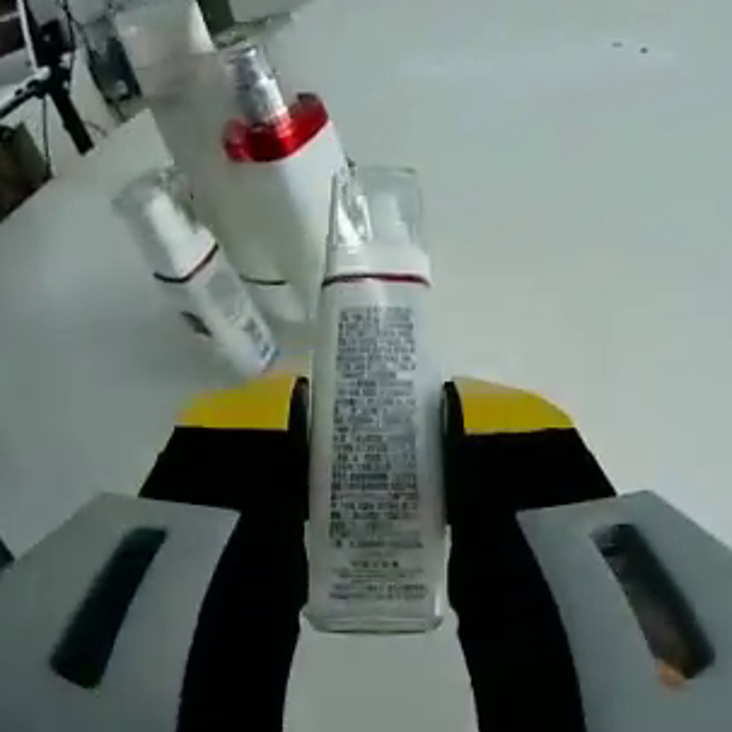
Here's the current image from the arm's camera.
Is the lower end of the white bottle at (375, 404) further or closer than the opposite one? Closer.
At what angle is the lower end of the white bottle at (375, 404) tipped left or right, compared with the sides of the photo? 1 degree left.
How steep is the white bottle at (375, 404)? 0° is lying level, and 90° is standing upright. 8 degrees.
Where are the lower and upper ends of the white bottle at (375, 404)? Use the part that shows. (373, 633) and (377, 168)
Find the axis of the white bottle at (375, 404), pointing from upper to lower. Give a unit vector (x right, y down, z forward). x=-0.02, y=0.88, z=-0.47
